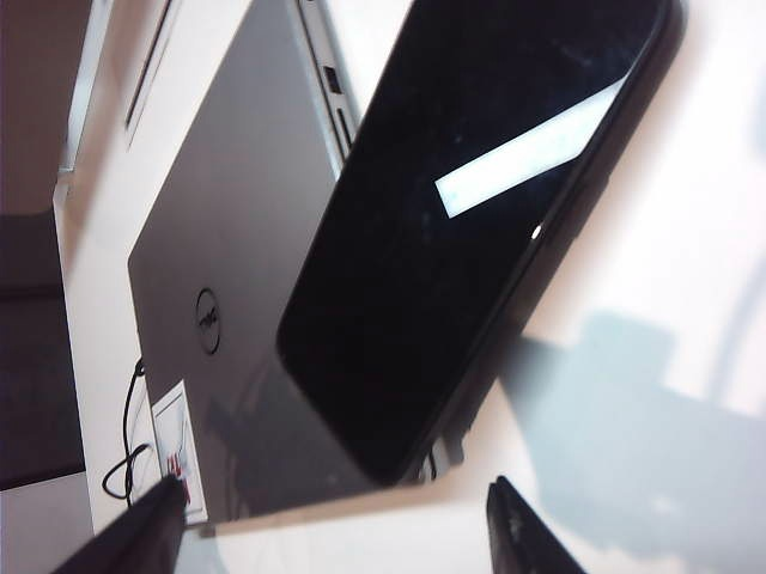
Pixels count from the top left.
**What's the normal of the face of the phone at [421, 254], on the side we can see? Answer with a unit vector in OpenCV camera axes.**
x=-0.68, y=-0.05, z=-0.73

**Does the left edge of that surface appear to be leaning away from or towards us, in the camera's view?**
Away.

